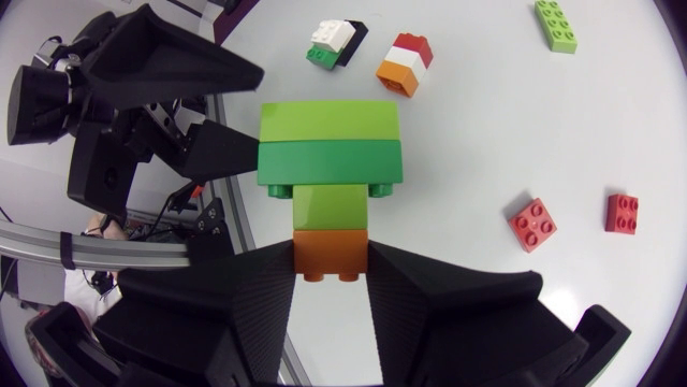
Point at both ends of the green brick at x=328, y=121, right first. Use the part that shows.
x=398, y=120 and x=259, y=125
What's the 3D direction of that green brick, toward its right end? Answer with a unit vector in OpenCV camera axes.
x=1.00, y=-0.04, z=0.03
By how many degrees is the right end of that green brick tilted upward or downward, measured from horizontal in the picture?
Upward by 2 deg
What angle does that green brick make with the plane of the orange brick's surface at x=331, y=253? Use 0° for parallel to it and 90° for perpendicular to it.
2 deg
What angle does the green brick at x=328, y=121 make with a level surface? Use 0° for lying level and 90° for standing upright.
32 deg
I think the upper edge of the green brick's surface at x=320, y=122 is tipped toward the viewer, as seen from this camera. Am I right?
No
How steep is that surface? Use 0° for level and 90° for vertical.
32 deg
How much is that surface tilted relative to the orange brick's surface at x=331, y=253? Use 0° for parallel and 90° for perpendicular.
5 deg
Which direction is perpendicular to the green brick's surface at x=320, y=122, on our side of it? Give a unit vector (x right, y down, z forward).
x=0.02, y=-0.08, z=-1.00
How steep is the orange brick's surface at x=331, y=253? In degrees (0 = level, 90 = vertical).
32 deg
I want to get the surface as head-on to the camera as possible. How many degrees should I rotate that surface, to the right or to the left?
Turn it to the right by 3 deg
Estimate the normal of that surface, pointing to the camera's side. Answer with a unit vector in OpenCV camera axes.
x=0.01, y=0.02, z=-1.00
